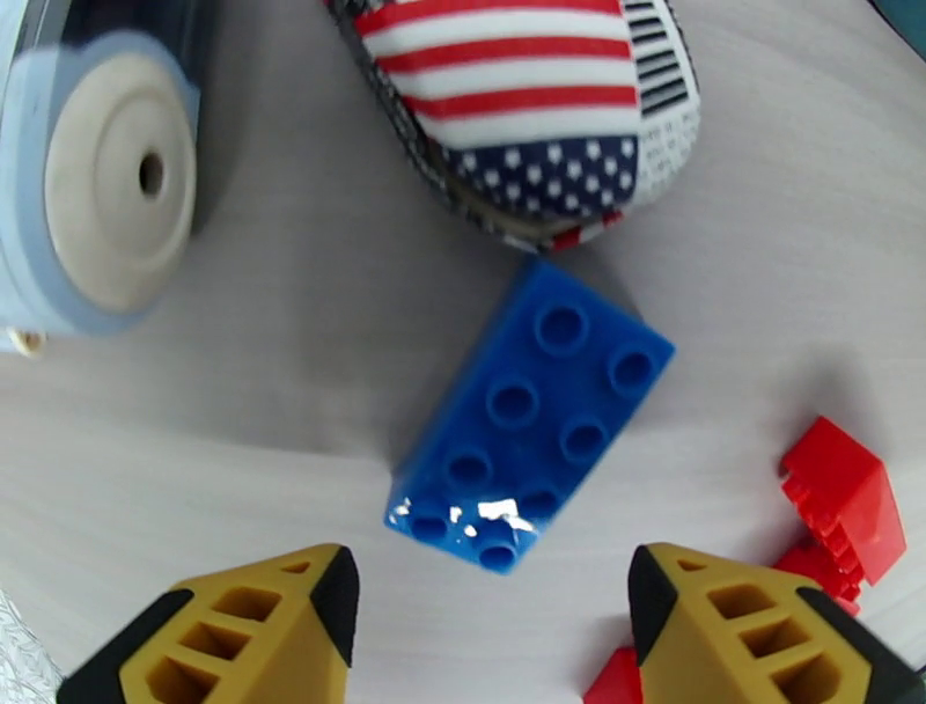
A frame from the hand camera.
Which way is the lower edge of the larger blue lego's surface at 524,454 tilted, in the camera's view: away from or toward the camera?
away from the camera

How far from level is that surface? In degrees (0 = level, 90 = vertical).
1°

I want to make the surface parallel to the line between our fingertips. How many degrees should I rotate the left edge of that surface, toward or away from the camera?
turn it away from the camera by 1°

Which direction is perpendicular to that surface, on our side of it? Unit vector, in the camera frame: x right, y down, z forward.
[0.00, 0.28, -0.96]

